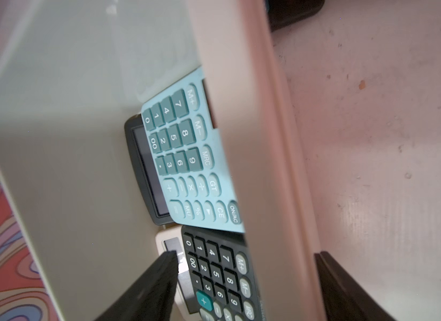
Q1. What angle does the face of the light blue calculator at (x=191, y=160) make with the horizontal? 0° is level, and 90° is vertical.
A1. 3°.

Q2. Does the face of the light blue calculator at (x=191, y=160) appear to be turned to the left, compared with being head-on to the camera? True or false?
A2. True.

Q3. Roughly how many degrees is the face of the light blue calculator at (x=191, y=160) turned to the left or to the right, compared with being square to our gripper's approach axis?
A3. 29° left.

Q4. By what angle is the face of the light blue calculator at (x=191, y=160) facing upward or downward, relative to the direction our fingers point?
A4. 11° up.

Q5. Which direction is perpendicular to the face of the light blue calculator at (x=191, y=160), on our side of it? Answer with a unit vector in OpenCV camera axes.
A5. [-0.61, 0.23, -0.76]

